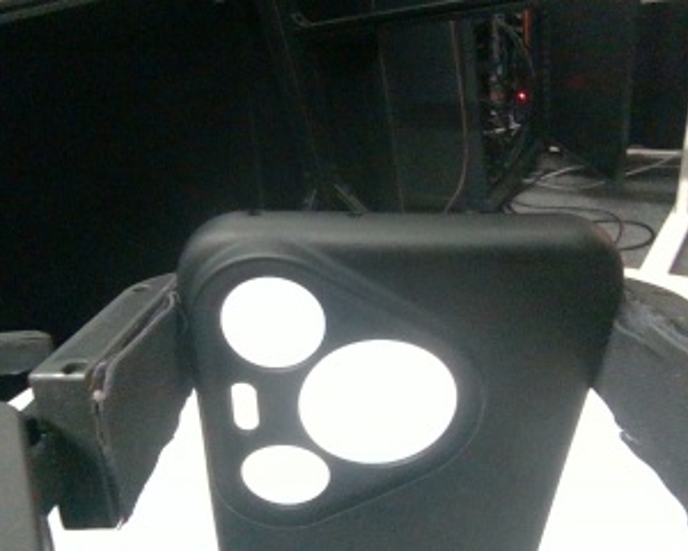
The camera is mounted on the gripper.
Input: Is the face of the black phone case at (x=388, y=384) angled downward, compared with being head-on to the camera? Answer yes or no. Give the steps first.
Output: Normal (right, down, forward): (0.03, 0.32, -0.95)
Result: Yes.
